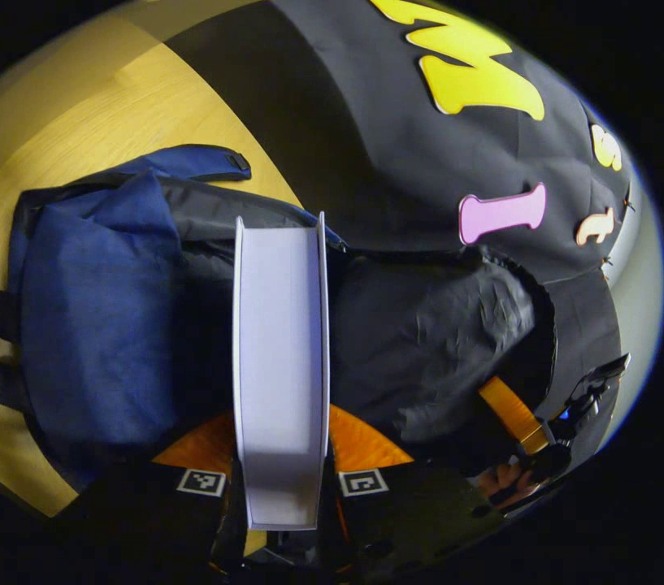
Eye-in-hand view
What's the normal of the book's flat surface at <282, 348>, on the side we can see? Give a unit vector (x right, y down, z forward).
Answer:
[0.18, -0.21, -0.96]
